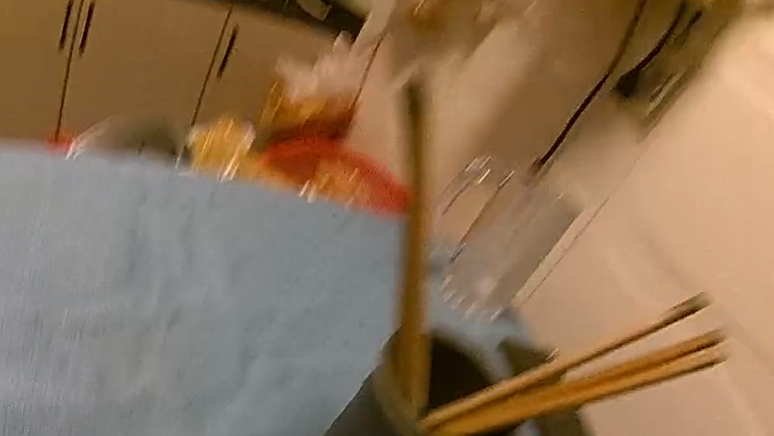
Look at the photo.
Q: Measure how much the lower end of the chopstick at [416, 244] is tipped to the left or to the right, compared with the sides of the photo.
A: left by 2°
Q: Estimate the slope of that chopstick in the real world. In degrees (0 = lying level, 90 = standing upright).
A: 60°
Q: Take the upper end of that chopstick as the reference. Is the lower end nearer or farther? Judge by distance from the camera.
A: farther
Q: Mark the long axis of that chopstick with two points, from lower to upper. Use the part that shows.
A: [405, 412] and [414, 77]
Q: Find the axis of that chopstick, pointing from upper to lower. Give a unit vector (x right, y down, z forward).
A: (-0.01, 0.96, 0.29)
